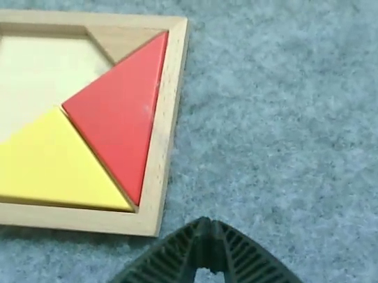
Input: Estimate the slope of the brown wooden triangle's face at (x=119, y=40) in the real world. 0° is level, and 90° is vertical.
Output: 1°.
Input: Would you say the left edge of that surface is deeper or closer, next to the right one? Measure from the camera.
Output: Deeper.
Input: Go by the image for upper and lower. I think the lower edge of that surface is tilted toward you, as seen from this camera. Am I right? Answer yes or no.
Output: Yes.
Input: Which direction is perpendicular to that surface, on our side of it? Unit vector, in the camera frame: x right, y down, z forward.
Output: x=-0.16, y=-0.38, z=-0.91
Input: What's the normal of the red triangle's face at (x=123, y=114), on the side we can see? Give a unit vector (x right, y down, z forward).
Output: x=-0.14, y=-0.36, z=-0.92
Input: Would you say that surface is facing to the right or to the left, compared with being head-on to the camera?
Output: To the left.
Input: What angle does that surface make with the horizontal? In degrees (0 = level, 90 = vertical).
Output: 1°.
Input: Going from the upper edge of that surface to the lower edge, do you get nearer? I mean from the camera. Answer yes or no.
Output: Yes.
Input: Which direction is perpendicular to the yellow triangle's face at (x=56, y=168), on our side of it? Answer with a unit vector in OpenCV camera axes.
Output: x=-0.16, y=-0.35, z=-0.92
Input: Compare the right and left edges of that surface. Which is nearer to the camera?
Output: The right edge.
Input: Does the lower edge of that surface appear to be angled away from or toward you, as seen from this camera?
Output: Toward me.
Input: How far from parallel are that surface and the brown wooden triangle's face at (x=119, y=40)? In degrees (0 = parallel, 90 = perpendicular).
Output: 2°.
